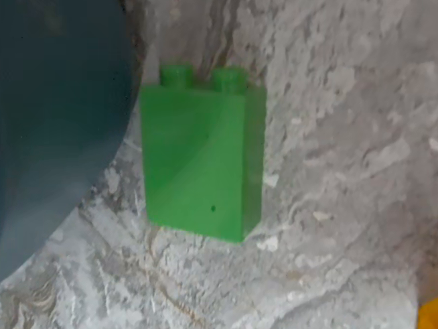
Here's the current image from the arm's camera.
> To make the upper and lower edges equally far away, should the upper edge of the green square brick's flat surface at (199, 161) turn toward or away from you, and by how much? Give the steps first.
Normal (right, down, forward): (-0.42, 0.28, -0.86)
Result: Turn it 18 degrees away from me.
